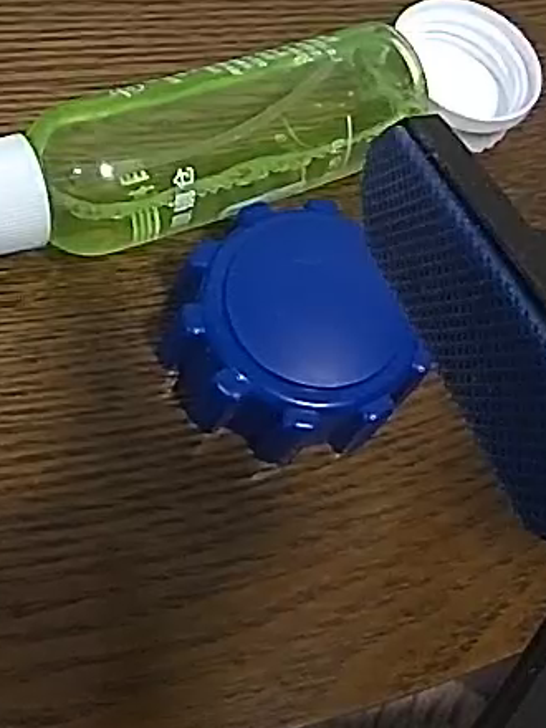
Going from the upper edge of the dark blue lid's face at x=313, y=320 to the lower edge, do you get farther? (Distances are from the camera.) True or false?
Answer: False
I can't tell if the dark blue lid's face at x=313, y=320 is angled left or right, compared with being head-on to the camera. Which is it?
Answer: Right
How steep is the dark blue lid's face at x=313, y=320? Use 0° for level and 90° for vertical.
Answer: 5 degrees
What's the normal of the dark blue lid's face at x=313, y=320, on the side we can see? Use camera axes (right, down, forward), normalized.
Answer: x=0.21, y=-0.42, z=-0.88
